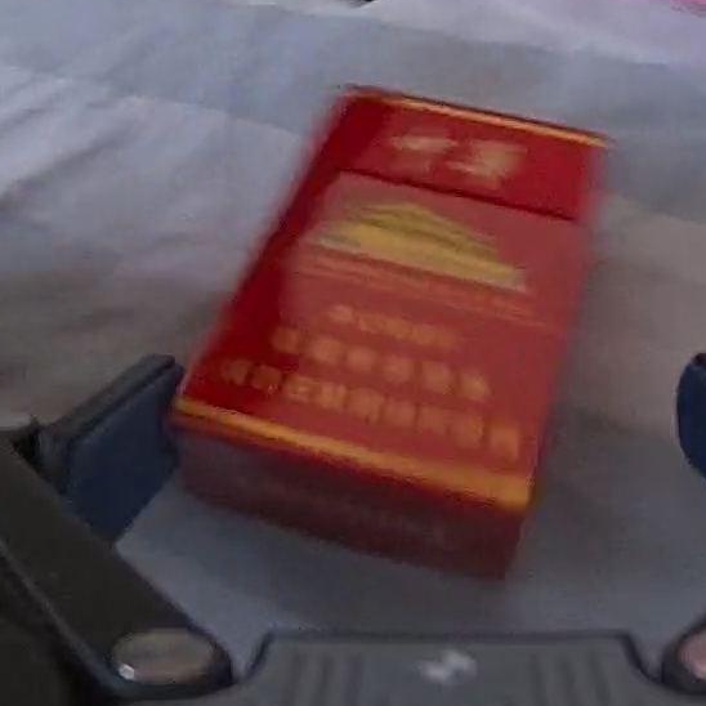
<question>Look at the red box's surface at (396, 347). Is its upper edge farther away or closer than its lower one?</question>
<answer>farther away</answer>
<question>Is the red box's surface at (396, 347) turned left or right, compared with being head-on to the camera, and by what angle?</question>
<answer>2° left</answer>
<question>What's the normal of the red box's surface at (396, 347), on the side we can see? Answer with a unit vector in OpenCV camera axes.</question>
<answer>[-0.06, -0.66, -0.75]</answer>
